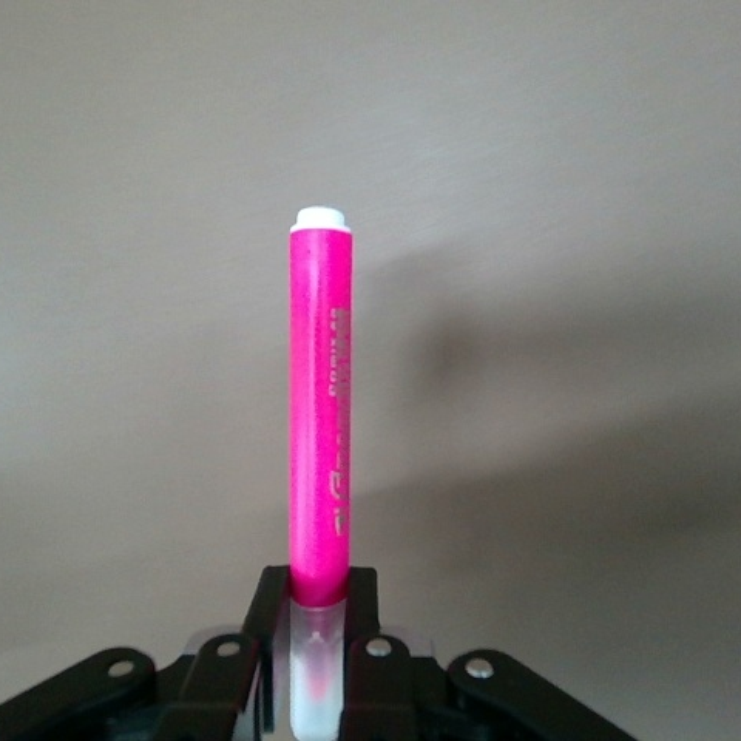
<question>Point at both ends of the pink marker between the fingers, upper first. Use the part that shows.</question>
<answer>[320, 207] and [319, 607]</answer>
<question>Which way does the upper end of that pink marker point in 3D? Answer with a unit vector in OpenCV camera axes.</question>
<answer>[0.02, -0.99, -0.12]</answer>
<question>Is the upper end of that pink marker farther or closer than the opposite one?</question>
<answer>closer</answer>
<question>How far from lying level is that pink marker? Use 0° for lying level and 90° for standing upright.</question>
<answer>7°</answer>
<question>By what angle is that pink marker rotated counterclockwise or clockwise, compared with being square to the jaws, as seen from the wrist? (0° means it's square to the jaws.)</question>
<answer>clockwise by 2°</answer>
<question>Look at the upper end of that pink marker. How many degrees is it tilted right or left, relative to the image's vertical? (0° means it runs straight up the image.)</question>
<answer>0°</answer>
